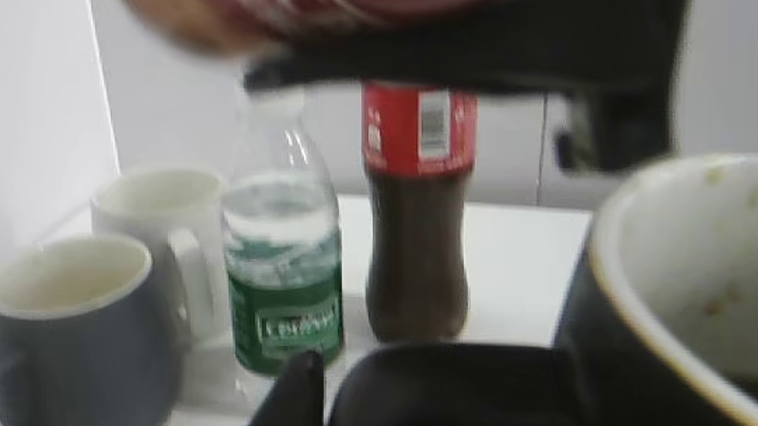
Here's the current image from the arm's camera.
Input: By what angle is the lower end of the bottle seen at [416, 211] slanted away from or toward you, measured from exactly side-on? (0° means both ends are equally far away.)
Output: away by 25 degrees
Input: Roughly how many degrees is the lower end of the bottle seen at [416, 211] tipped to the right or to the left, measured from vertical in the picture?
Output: right by 1 degree
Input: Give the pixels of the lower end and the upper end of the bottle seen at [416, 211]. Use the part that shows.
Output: [419, 341] and [414, 82]
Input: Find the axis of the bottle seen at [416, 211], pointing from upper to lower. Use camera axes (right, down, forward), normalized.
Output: [0.04, 0.91, 0.41]
